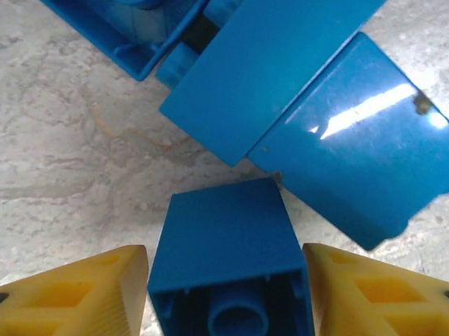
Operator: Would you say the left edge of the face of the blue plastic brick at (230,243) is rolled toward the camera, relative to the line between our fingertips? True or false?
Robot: false
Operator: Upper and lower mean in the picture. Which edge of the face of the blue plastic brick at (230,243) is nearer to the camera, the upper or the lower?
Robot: lower
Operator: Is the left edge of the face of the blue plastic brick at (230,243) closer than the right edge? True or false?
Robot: false
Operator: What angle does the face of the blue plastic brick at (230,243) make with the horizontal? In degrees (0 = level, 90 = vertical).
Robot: 89 degrees
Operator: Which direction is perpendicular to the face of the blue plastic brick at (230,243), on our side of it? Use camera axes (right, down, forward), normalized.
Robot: (-0.17, -0.90, -0.39)
